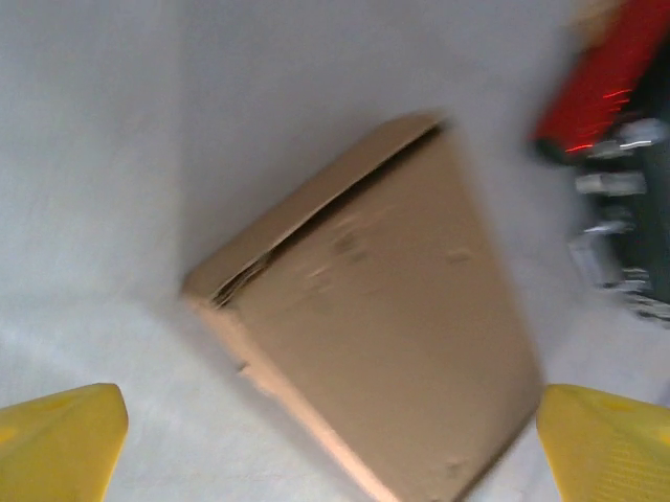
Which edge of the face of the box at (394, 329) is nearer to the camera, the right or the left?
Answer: the left edge
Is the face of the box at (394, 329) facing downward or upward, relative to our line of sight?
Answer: downward
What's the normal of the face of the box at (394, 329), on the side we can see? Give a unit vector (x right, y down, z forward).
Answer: x=0.47, y=0.24, z=-0.85
